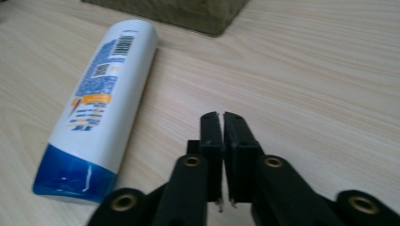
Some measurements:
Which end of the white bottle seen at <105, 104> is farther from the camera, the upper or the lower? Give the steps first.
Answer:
Ends: lower <66, 199>; upper <140, 18>
Axis, upper to lower (right, down, forward): [-0.11, 0.86, -0.50]
Result: upper
